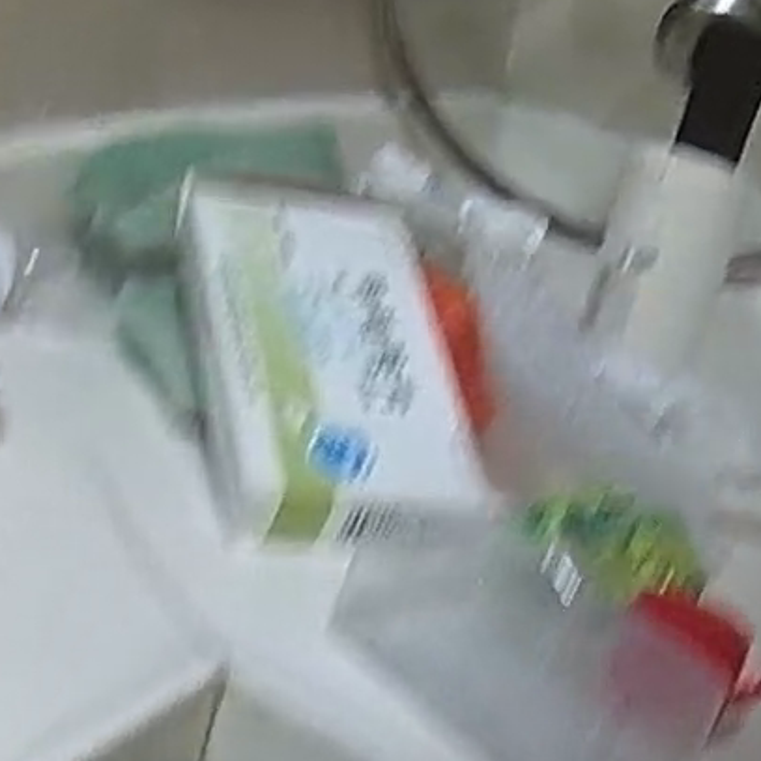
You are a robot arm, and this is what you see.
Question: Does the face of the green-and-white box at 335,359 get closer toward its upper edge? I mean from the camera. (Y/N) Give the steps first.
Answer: Normal (right, down, forward): (0.35, -0.64, -0.68)
Result: N

